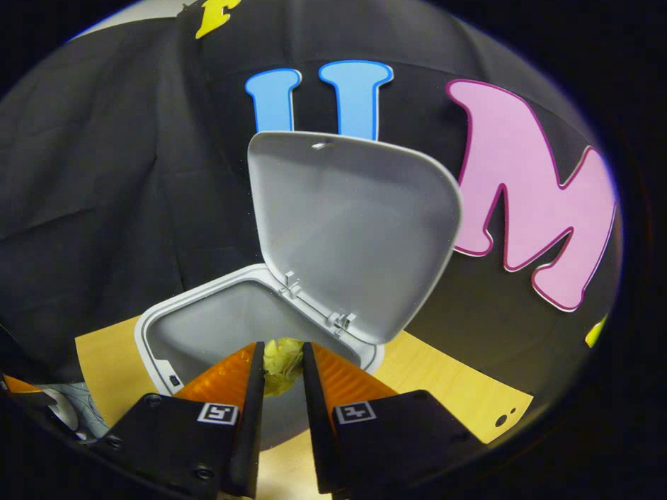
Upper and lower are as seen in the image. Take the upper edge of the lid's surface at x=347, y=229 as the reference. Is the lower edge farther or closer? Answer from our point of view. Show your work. Normal (right, down, forward): (-0.61, 0.40, -0.69)
Result: Farther
